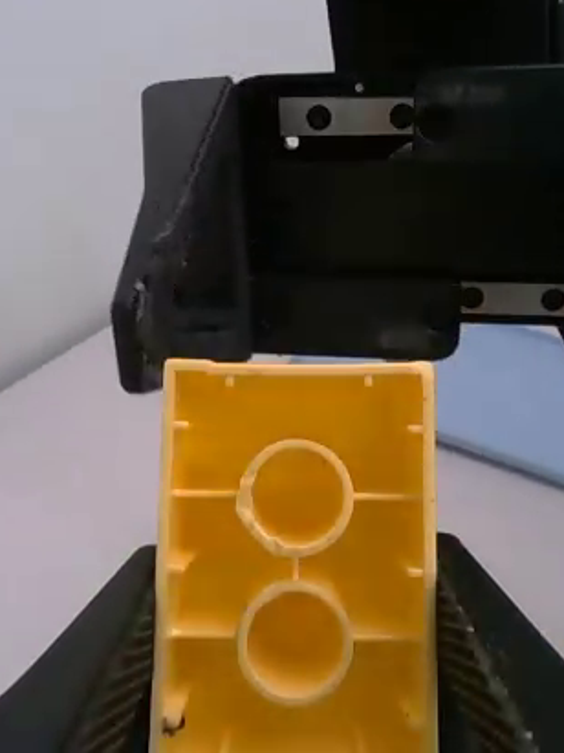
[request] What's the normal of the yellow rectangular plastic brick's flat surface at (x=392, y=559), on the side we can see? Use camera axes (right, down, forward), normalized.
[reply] x=-0.02, y=-0.11, z=-0.99
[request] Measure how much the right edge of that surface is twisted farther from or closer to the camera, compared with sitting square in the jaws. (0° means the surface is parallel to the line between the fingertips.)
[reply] 0 deg.
